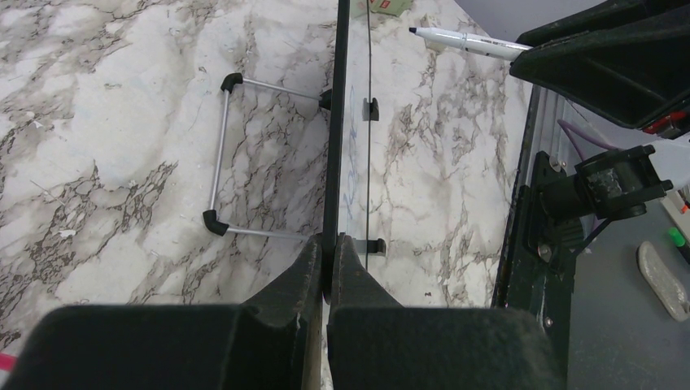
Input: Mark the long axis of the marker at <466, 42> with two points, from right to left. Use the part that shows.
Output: <528, 55> and <409, 30>
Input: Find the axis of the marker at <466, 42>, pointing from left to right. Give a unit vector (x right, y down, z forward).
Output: (0.98, 0.21, -0.02)
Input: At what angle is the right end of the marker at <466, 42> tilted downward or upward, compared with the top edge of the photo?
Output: downward by 12°
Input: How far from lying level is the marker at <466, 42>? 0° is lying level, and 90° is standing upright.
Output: 24°
